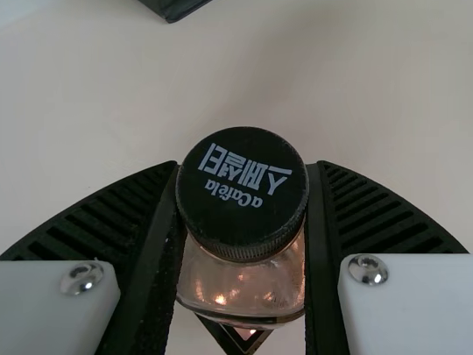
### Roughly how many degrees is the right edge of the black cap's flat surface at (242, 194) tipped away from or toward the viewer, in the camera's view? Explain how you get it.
Normal (right, down, forward): (-0.08, -0.47, -0.88)
Result: 5 deg toward

